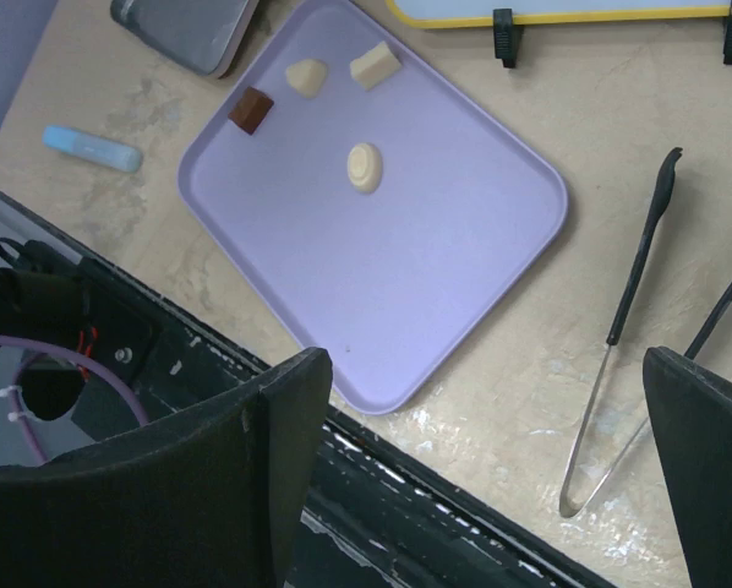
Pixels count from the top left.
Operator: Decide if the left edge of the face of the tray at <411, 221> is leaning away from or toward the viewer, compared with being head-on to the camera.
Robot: away
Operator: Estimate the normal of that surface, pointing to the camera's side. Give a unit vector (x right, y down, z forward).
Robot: x=-0.52, y=-0.13, z=-0.84
